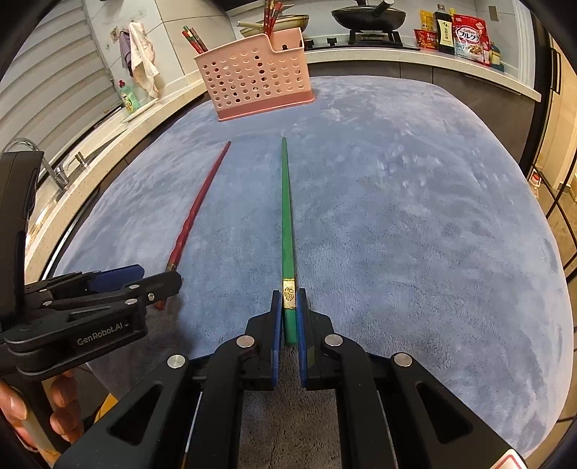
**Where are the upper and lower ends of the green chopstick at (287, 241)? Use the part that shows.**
(284, 136) and (291, 345)

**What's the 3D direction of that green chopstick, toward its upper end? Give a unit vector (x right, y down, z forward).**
(-0.03, -0.76, 0.65)

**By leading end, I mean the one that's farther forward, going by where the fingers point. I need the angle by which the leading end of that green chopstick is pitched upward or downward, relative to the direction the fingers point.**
37 degrees upward

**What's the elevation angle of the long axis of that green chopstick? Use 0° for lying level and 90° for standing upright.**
2 degrees

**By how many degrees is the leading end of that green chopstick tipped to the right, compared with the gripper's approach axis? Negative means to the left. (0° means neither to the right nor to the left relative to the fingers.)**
-2

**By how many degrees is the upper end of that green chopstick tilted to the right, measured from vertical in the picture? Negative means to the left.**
-2

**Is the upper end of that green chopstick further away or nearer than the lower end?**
further away

